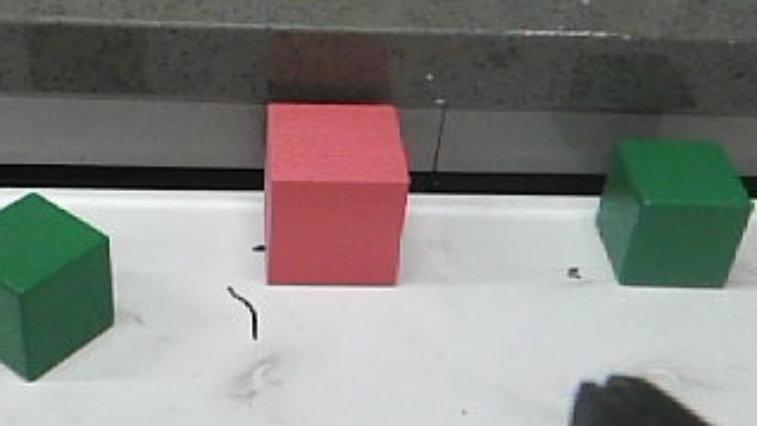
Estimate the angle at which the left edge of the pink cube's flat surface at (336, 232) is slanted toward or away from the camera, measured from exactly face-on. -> 3° toward.
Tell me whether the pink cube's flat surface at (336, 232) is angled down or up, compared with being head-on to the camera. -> Down.
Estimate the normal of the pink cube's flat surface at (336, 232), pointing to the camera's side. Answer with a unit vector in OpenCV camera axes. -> [0.07, 0.64, -0.76]
